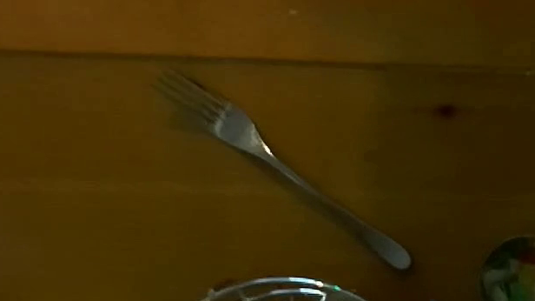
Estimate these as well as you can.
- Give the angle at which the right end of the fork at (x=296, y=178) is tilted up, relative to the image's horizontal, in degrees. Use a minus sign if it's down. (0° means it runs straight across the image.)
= -38
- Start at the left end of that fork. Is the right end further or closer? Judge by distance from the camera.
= closer
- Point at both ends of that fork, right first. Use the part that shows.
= (x=408, y=267) and (x=162, y=73)
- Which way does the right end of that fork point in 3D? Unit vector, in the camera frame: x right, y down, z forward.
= [0.76, 0.61, -0.24]
